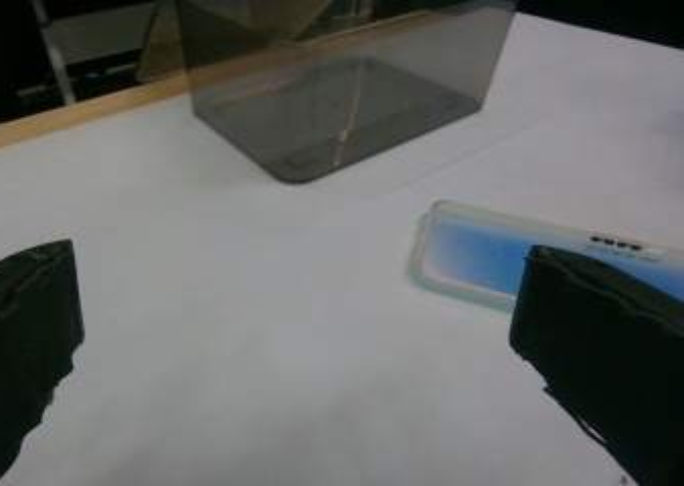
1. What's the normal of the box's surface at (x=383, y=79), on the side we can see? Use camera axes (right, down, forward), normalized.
(0.65, 0.57, -0.50)
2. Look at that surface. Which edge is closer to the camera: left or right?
the left edge
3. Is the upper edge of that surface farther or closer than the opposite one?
closer
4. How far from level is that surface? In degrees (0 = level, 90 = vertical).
89 degrees
